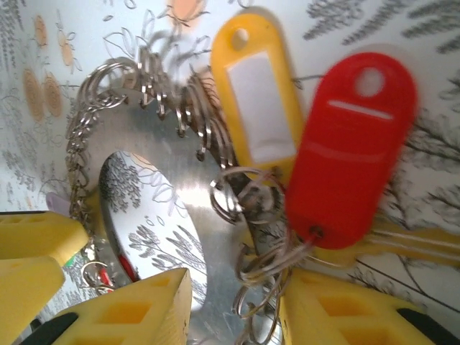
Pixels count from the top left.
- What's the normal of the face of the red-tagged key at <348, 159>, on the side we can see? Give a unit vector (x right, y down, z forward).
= (-0.55, 0.18, -0.81)
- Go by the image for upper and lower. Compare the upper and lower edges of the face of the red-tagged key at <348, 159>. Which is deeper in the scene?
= lower
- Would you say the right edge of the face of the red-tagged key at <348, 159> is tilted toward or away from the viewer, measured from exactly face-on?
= toward
